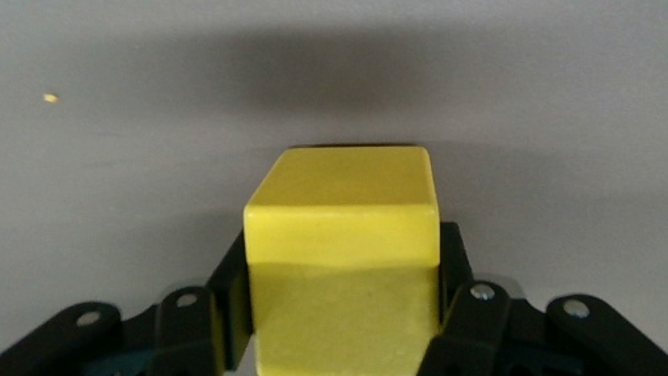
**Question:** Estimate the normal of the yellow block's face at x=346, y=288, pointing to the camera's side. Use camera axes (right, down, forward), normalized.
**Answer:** (-0.12, 0.36, -0.92)

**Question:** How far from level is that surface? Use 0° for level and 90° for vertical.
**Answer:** 1°.

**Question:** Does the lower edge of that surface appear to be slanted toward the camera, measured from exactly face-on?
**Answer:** No.

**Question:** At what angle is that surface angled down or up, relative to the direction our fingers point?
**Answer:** 1° down.

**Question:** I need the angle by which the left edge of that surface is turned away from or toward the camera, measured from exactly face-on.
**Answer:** 6° away.

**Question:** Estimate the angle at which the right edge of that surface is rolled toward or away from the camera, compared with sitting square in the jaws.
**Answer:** 2° toward.

